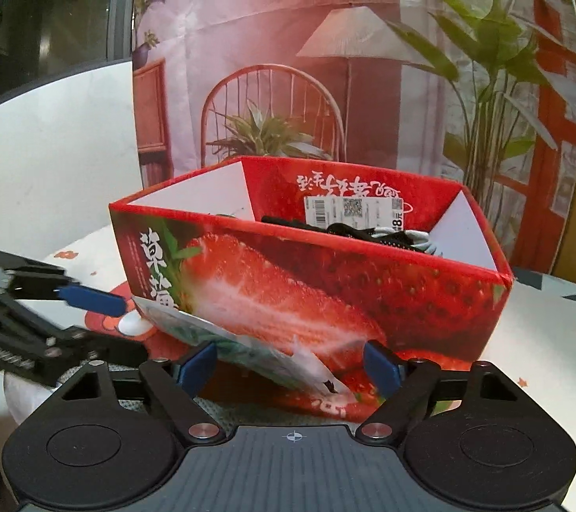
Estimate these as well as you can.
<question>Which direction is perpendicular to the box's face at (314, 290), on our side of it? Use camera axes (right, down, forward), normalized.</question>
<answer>(-0.43, 0.41, -0.80)</answer>
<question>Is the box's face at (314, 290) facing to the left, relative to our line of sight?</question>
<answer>Yep.</answer>
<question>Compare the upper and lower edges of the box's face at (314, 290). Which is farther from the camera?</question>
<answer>The lower edge.</answer>
